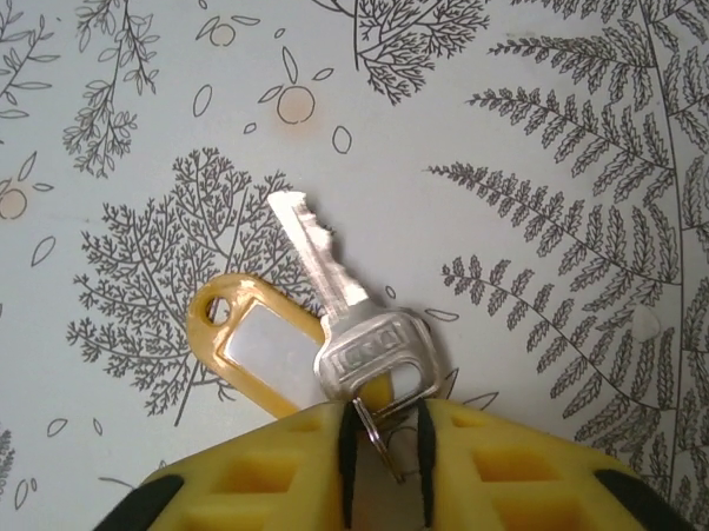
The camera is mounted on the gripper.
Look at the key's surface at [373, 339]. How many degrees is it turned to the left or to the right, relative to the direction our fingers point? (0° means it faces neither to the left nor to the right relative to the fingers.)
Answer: 8° left
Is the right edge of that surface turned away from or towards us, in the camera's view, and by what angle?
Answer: 7° towards
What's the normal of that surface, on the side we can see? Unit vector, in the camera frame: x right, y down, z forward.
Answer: x=-0.17, y=-0.08, z=-0.98
